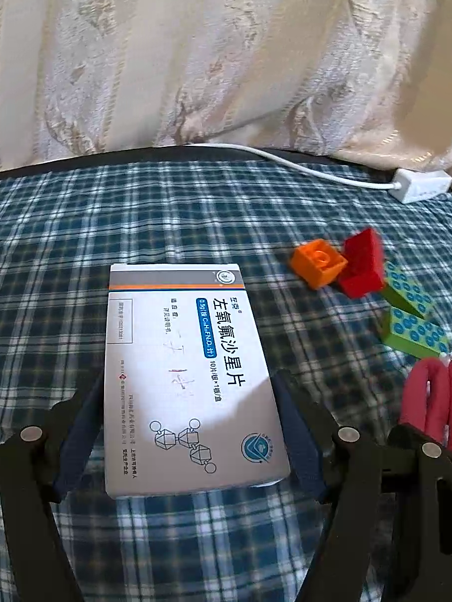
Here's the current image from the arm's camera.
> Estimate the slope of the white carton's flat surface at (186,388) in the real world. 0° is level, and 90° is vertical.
5°
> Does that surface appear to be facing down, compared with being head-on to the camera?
no
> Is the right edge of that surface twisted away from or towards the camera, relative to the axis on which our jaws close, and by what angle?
away from the camera by 6°
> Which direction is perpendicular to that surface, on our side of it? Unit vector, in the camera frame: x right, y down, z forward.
[0.21, -0.61, -0.76]
